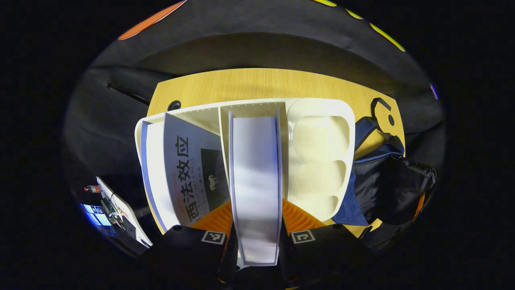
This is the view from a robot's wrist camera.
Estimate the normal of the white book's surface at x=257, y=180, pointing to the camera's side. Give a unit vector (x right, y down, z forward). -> (0.01, -0.13, -0.99)
